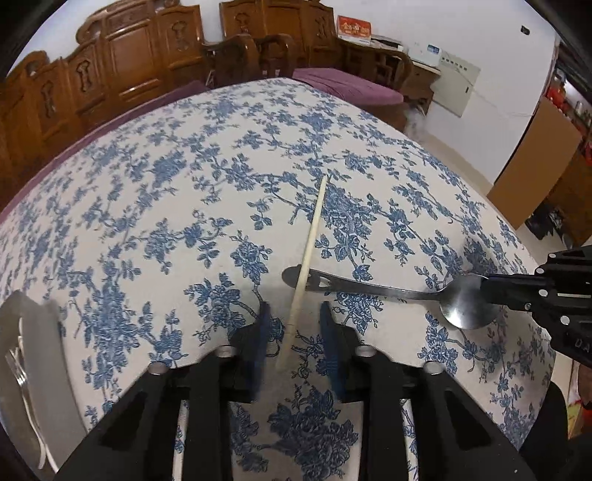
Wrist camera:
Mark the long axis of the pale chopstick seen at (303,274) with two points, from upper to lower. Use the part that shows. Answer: (325,175) and (280,371)
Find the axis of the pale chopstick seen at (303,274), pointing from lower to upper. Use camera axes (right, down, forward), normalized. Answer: x=0.21, y=-0.79, z=0.57
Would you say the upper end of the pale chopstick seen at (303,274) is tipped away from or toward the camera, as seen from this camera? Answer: away from the camera
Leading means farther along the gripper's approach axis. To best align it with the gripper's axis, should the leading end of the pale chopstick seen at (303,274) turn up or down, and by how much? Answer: turn it 42 degrees down
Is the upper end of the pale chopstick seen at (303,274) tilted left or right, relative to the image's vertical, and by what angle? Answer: 13 degrees right
